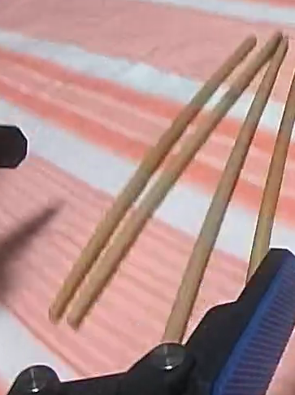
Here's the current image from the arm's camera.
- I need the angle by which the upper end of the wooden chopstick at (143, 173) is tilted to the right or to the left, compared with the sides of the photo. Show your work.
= Ends: upper (253, 35); lower (50, 320)
Result: 36 deg to the right
